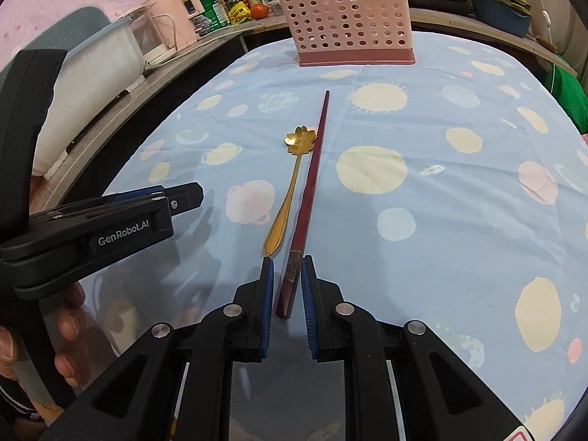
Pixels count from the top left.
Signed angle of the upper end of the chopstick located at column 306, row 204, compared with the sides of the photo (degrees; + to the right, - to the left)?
12
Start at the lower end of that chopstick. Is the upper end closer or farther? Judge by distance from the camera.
farther
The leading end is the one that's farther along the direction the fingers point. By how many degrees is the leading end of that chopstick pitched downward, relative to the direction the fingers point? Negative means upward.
-41
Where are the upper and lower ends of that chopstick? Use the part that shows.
column 327, row 90 and column 281, row 318
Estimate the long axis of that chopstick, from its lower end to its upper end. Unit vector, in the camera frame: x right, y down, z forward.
x=0.19, y=-0.83, z=0.51
